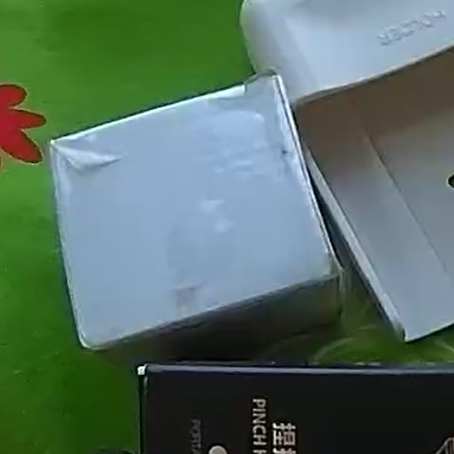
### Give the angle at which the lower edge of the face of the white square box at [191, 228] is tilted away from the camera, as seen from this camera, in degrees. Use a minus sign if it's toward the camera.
-21

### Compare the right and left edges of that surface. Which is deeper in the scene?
The left edge

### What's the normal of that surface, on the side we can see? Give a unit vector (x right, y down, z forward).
x=-0.13, y=-0.35, z=-0.93

